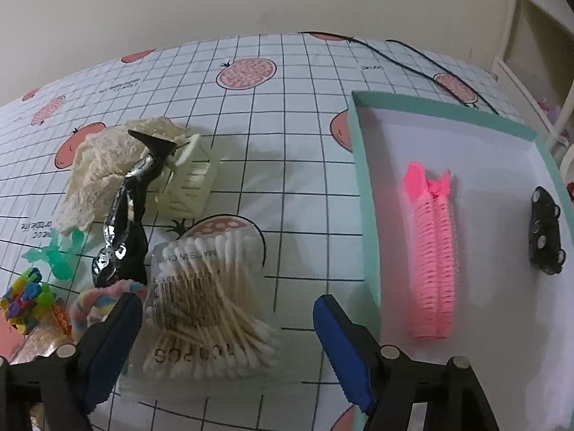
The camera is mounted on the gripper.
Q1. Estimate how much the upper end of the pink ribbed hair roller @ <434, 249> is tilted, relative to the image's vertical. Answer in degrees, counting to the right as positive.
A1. -2

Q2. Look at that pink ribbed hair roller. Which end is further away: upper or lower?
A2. Upper

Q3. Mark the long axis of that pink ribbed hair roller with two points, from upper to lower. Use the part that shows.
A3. <424, 159> and <430, 338>

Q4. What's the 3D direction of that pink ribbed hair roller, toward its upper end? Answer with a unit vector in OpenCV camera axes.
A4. (0.18, -0.86, 0.48)

